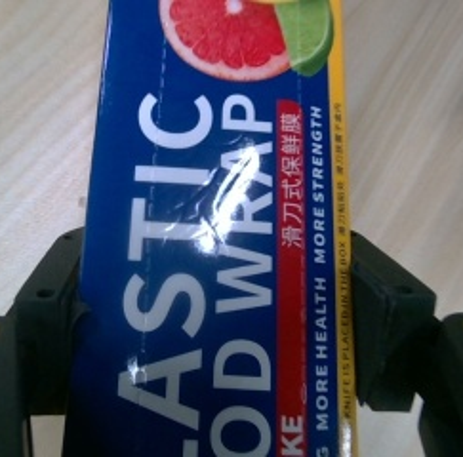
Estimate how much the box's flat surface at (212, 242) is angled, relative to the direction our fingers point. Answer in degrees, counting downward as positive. -32
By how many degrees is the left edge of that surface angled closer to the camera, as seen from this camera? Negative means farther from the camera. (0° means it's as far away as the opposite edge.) 8
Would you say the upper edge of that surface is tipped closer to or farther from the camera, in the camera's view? farther
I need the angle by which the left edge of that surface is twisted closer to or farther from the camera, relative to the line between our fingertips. 1 degree closer
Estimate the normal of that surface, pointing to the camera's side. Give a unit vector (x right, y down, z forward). (0.18, -0.25, -0.95)
